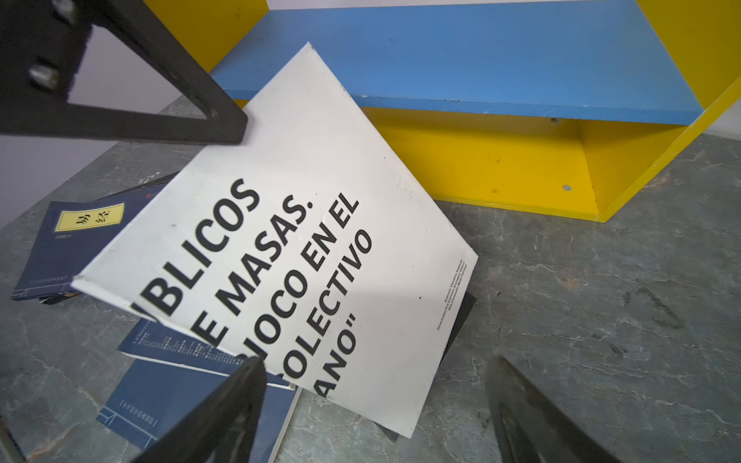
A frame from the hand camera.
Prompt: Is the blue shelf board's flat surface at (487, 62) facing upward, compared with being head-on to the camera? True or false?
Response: True.

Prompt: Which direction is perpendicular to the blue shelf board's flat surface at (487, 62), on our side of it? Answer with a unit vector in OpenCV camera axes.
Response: [-0.12, -0.52, -0.85]

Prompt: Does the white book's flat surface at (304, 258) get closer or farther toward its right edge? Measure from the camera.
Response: Farther.

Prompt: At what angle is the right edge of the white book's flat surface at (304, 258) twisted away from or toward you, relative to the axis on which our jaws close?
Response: Away from me by 36 deg.

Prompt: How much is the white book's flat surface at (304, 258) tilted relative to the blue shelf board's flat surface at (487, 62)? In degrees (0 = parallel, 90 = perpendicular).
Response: 51 deg.

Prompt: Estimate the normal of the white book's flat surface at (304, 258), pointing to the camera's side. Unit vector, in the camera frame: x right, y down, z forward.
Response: [0.59, -0.02, -0.81]

